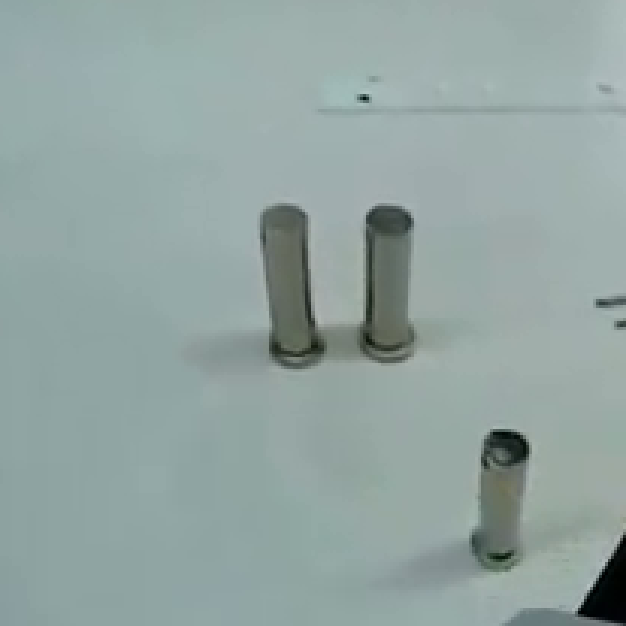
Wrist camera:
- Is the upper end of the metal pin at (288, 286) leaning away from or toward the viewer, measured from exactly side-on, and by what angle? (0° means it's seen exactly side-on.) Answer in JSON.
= {"direction": "toward", "degrees": 41}
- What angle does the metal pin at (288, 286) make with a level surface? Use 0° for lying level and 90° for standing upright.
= 89 deg.
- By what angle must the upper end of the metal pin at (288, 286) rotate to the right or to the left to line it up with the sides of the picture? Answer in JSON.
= {"turn": "right", "degrees": 5}
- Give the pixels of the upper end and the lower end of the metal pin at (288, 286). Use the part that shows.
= (284, 204) and (298, 367)
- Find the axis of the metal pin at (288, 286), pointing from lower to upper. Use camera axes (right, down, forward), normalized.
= x=-0.04, y=-0.73, z=-0.68
